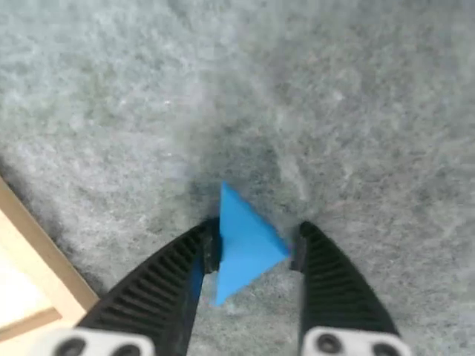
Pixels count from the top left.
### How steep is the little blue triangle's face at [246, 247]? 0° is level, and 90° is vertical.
4 degrees.

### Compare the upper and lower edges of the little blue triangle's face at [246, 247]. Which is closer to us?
Upper.

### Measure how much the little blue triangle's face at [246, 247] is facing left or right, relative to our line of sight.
5 degrees left.

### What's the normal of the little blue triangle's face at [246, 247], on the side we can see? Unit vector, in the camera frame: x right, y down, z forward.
[-0.09, 0.43, -0.90]

